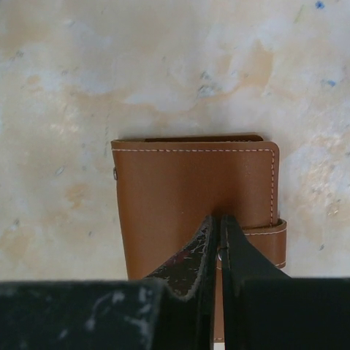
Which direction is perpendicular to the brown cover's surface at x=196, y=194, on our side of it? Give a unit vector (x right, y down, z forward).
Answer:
(-0.18, 0.27, -0.94)
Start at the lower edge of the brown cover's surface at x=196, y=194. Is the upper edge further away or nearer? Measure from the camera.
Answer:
nearer
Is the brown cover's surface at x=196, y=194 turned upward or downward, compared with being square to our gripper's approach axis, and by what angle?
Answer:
34° up
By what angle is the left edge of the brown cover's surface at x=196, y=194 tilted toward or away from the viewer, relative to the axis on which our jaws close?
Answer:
1° away
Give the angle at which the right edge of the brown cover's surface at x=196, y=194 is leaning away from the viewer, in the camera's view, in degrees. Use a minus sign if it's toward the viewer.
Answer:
-7
